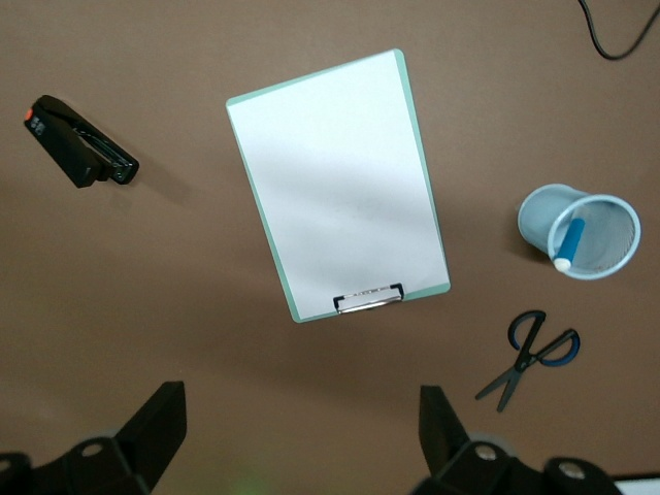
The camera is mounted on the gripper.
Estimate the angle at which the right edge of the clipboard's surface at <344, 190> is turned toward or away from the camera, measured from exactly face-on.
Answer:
toward by 3 deg
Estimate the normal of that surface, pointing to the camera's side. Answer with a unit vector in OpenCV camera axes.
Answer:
(-0.10, 0.26, -0.96)
